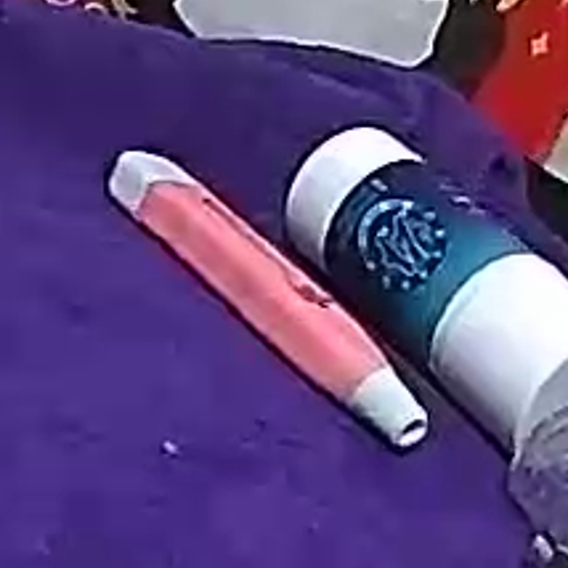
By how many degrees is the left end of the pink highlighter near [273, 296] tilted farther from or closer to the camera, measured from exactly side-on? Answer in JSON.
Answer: {"direction": "farther", "degrees": 35}
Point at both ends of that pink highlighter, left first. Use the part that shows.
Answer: [117, 161] and [421, 441]
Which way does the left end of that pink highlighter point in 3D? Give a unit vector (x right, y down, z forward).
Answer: [-0.61, -0.56, 0.56]
